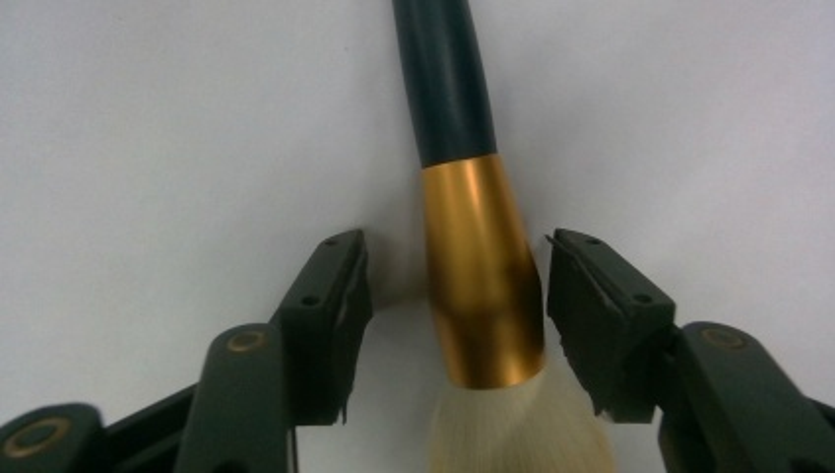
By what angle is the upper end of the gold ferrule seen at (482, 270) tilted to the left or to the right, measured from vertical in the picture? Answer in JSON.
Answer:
{"direction": "left", "degrees": 10}
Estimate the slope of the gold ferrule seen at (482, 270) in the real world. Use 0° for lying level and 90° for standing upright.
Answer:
11°
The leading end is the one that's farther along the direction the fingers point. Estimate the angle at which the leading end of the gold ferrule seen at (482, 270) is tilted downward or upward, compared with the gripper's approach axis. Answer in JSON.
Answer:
{"direction": "up", "degrees": 72}
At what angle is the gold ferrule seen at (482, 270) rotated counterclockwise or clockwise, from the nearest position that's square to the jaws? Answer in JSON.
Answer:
{"direction": "CCW", "degrees": 11}
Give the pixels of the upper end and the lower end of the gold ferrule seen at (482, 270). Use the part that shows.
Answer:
(463, 160) and (503, 386)
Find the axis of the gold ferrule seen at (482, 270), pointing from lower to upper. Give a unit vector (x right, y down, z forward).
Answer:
(-0.17, -0.98, 0.00)
